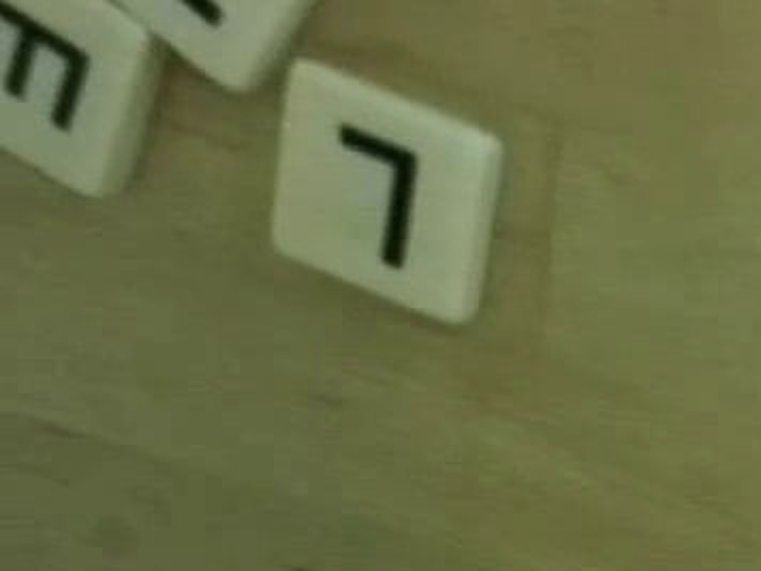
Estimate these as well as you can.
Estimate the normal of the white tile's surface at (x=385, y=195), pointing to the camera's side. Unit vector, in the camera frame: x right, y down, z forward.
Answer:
[-0.55, 0.13, -0.82]
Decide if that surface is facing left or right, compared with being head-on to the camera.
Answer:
Left.
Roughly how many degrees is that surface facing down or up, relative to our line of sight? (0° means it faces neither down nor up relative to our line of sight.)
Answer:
6° down.
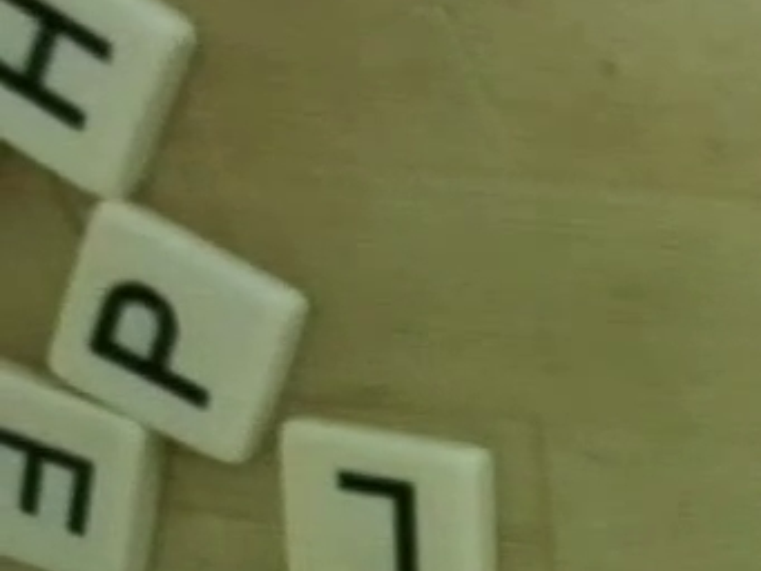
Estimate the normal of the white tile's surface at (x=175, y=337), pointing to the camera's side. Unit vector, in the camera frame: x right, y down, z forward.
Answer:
[-0.51, 0.09, -0.86]
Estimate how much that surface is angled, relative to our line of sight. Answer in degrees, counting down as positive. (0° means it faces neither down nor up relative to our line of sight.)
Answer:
9
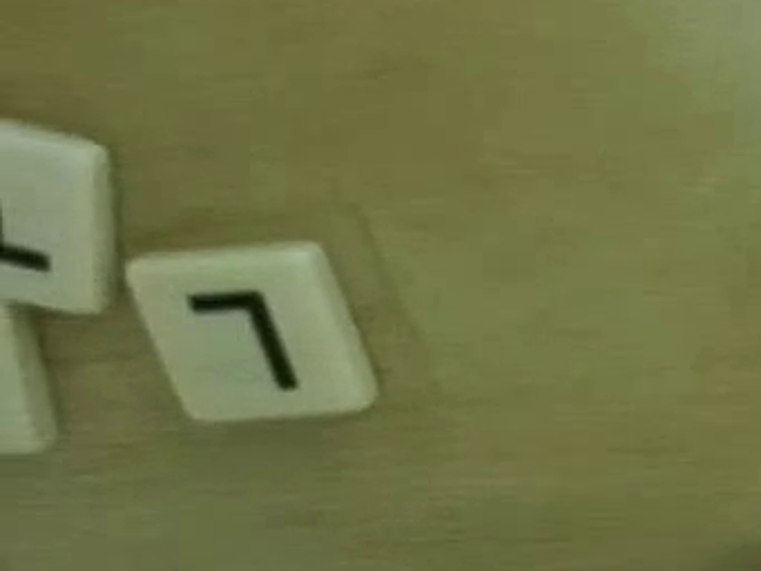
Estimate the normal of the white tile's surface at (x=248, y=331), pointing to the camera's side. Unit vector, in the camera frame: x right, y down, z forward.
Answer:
[-0.43, 0.36, -0.83]
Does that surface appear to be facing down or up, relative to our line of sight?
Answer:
Down.
